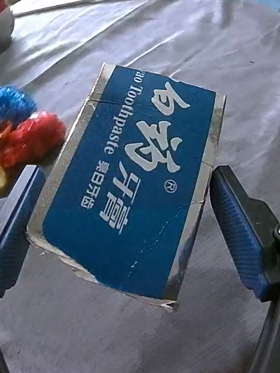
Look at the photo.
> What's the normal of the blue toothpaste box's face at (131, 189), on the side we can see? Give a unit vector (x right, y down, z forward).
(0.18, -0.25, -0.95)
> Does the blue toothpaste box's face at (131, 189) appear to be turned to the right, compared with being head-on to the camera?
Yes.
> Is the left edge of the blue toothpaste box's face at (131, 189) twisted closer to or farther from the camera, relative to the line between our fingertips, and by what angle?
7° closer.
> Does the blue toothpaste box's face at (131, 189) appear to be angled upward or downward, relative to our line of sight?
Up.
